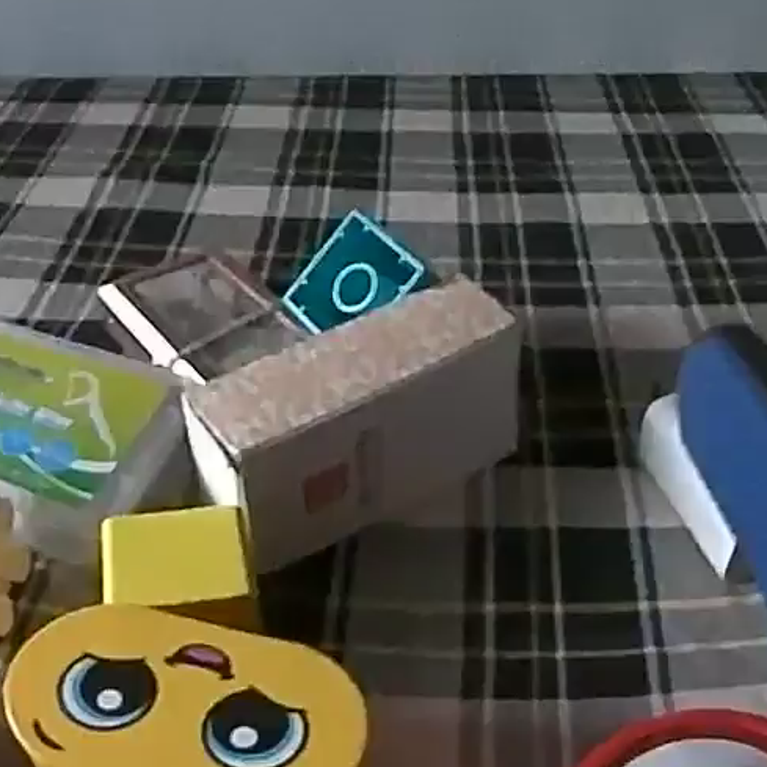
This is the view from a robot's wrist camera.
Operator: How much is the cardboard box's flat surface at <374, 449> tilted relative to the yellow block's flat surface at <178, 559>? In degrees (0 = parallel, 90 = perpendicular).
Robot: 85 degrees
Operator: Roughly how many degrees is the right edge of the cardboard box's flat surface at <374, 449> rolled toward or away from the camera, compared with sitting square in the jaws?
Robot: Away from the camera by 29 degrees
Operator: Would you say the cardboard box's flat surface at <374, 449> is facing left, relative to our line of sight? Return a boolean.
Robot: False
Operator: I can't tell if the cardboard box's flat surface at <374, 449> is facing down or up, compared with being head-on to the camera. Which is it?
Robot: Down
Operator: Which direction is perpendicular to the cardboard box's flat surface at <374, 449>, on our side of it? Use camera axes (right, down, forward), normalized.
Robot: [0.58, 0.49, -0.66]
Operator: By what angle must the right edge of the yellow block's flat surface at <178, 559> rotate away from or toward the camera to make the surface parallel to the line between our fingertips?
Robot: Turn it away from the camera by 3 degrees
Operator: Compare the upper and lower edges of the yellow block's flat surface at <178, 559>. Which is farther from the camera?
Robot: The upper edge
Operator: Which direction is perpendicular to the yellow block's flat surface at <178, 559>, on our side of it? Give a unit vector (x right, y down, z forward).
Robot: [0.01, -0.75, -0.67]
